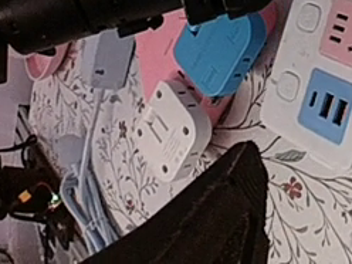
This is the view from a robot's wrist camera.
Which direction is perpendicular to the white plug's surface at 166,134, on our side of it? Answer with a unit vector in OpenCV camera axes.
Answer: x=-0.76, y=0.10, z=-0.64
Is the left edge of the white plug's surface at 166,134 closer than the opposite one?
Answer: no
